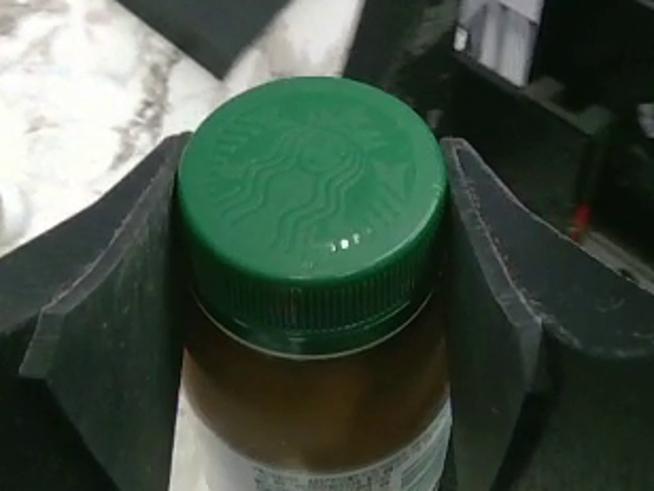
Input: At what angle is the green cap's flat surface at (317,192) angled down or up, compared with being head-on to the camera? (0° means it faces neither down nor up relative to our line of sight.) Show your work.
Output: Normal (right, down, forward): x=-0.02, y=-0.59, z=-0.81
Result: 39° up.
